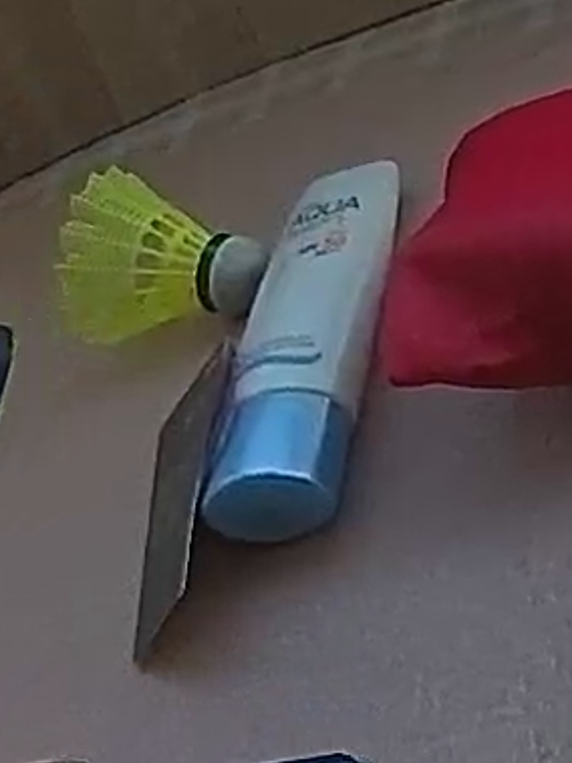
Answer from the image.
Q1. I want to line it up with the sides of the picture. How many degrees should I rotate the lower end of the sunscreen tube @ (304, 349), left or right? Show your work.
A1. Ends: lower (259, 549); upper (363, 153)
Result: turn it 15 degrees right

